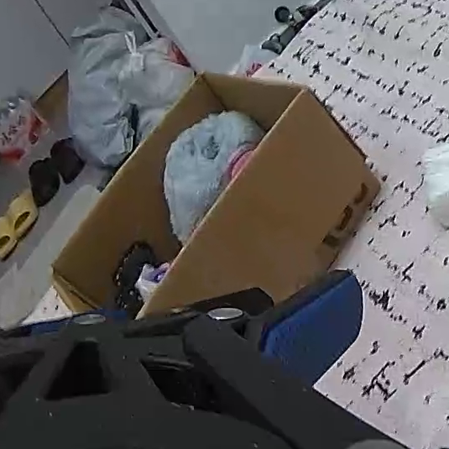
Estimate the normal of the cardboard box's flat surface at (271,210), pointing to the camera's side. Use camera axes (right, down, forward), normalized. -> x=0.43, y=0.18, z=-0.88
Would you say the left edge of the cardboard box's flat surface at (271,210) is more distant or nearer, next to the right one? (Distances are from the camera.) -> nearer
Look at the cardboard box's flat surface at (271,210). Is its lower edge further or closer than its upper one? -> further
